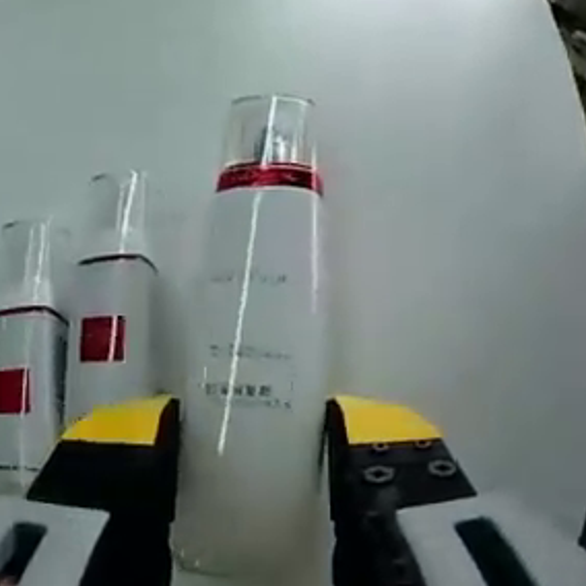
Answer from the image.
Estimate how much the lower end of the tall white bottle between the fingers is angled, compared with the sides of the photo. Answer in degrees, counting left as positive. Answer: 4
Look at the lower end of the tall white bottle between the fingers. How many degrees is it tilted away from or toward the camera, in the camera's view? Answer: toward by 21 degrees
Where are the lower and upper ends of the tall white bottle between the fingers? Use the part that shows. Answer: column 242, row 575 and column 273, row 96
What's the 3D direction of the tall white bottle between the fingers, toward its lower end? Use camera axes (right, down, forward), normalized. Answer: (-0.02, 0.93, -0.36)
